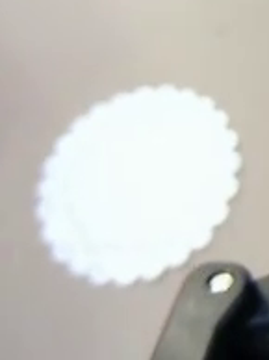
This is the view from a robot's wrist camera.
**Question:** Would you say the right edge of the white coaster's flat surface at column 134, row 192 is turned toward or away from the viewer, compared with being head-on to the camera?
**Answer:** Toward the viewer.

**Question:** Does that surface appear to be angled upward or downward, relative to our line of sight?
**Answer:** Upward.

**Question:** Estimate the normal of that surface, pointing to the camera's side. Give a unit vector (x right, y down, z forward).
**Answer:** (-0.45, -0.53, -0.72)

